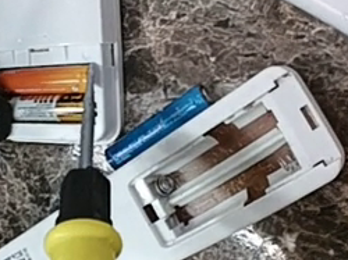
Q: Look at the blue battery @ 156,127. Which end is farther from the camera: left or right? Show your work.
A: Ends: right 206,94; left 107,161
Axis, left to right (right, down, forward): x=0.77, y=-0.51, z=-0.38
Result: the left end
